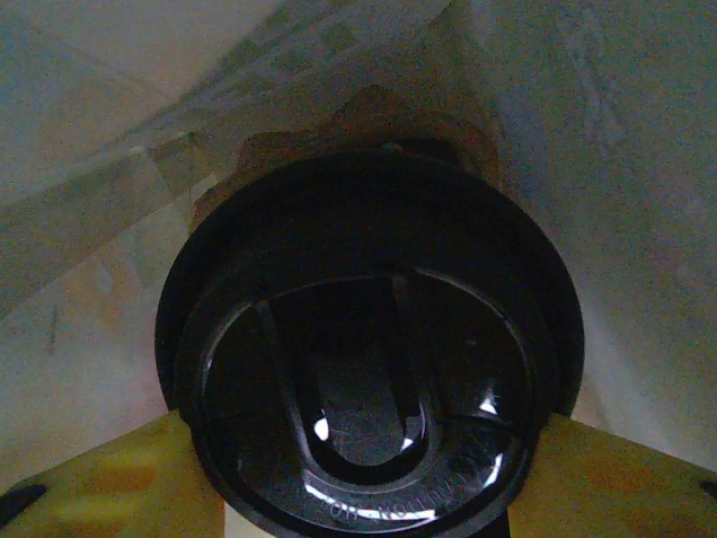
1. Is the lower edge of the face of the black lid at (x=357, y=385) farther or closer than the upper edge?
Farther
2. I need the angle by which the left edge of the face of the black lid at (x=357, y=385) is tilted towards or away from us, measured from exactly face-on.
Away by 2°
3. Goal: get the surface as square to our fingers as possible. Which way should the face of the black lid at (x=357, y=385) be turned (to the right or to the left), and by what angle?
0°
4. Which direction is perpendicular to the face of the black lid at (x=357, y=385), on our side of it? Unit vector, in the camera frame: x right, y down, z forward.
[-0.02, 0.32, -0.95]
